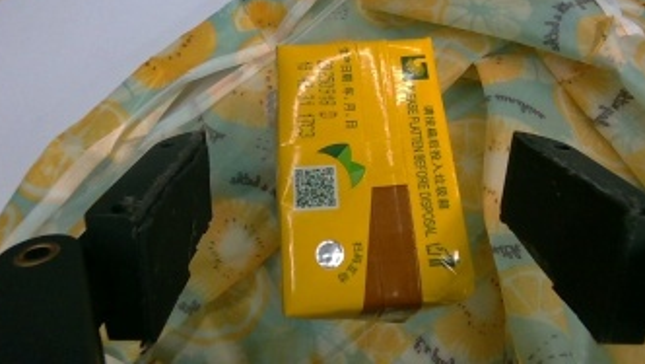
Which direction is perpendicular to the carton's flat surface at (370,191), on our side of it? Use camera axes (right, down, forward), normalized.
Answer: [0.02, -0.23, -0.97]
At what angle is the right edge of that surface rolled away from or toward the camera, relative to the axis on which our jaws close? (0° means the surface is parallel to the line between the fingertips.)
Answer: away from the camera by 1°
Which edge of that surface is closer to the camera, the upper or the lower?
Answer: the lower edge
